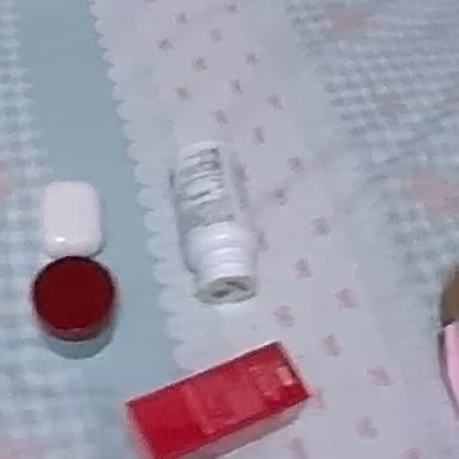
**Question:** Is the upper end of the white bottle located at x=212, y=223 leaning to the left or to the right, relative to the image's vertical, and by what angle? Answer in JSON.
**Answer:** {"direction": "left", "degrees": 13}

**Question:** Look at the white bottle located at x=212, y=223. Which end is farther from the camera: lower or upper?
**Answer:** the upper end

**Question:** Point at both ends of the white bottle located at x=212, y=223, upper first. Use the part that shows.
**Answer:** x=193, y=143 and x=230, y=303

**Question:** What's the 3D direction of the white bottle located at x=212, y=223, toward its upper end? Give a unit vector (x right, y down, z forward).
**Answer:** (-0.21, -0.89, 0.40)

